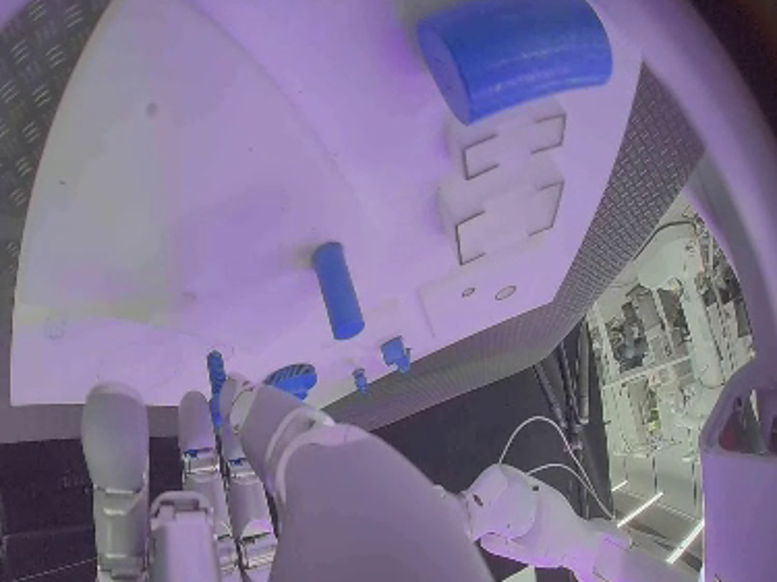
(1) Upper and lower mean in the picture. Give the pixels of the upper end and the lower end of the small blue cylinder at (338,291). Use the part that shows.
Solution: (322,245) and (352,337)
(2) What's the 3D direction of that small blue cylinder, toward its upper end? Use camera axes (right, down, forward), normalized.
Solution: x=-0.35, y=-0.79, z=0.50
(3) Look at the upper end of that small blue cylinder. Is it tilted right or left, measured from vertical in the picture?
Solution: left
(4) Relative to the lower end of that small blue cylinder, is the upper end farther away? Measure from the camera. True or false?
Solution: true
